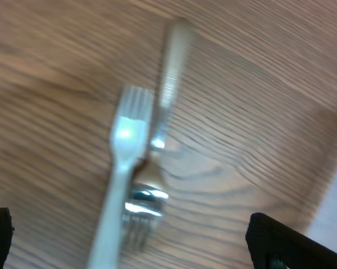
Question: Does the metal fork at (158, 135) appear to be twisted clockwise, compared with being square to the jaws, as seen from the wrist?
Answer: Yes.

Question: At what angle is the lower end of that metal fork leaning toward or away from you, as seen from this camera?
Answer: 6° toward.

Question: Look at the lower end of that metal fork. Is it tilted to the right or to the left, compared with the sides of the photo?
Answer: Left.

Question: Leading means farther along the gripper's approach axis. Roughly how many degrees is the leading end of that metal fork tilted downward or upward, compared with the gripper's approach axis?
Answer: 60° up.

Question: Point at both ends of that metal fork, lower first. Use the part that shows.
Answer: (136, 251) and (181, 18)

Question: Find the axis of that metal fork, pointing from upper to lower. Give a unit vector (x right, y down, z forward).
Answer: [-0.19, 0.98, -0.10]

